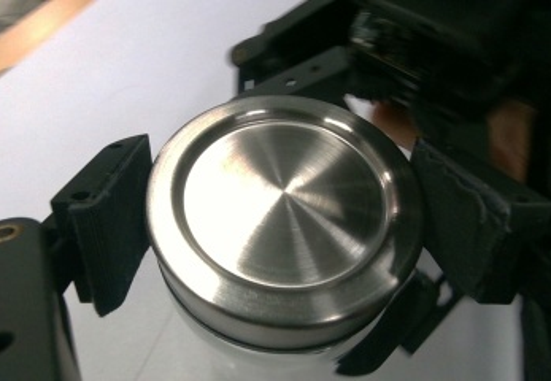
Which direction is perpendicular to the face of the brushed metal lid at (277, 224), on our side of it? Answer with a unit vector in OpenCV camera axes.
x=0.07, y=-0.48, z=-0.88
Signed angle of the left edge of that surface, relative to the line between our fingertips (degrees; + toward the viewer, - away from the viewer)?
1
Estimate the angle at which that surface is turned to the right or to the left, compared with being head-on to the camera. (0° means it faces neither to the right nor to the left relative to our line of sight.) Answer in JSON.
{"direction": "right", "degrees": 4}
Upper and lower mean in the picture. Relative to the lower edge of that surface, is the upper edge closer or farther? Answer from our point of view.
Farther
